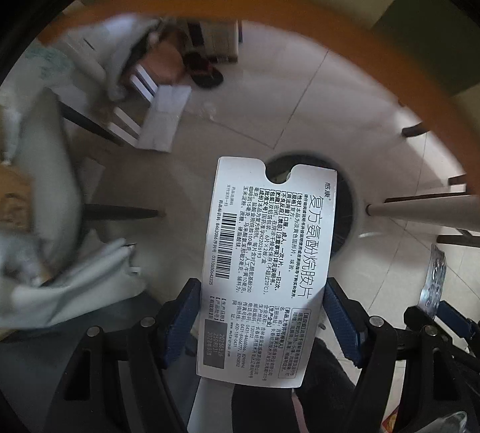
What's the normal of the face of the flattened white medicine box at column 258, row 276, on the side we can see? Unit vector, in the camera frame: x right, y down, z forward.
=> [-0.13, -0.08, -0.99]
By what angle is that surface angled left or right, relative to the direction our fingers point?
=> 2° left.
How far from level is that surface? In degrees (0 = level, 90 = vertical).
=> 8°.
